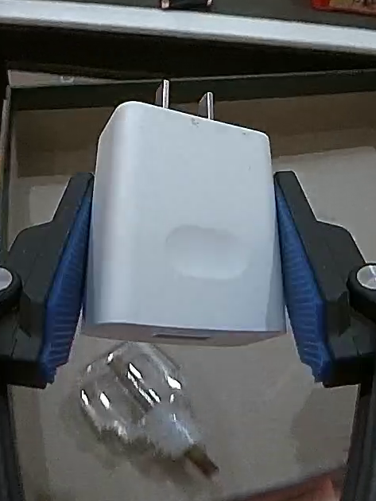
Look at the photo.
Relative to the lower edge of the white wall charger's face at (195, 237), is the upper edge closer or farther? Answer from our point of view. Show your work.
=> Normal (right, down, forward): [0.37, -0.22, -0.90]
Result: farther
